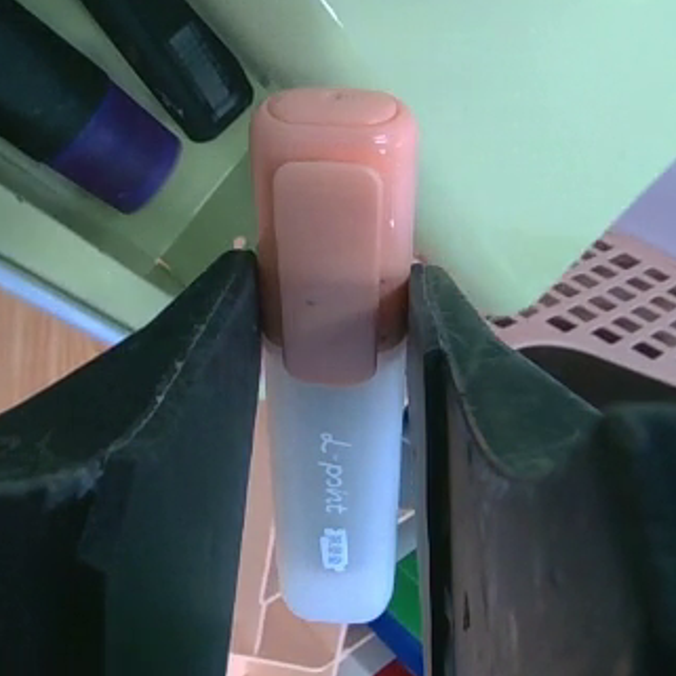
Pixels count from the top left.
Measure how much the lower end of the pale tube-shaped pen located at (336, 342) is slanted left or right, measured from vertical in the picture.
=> 1 degree left
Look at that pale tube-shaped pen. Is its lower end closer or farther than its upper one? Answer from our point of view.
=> farther
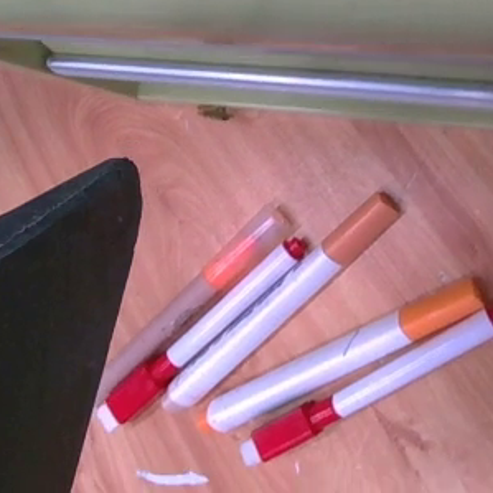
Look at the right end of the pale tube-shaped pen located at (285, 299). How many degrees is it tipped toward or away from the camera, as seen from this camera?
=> 22 degrees toward
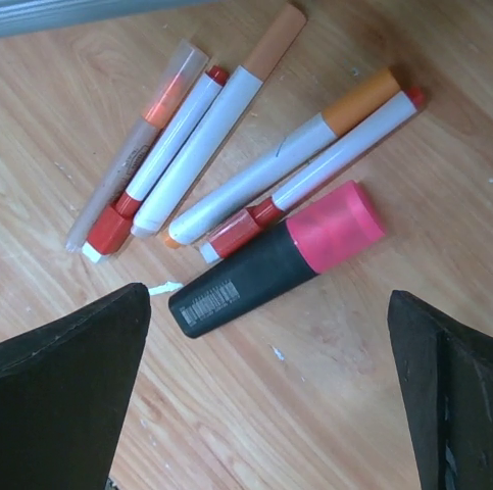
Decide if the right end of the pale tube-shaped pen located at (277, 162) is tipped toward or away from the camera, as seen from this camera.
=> toward
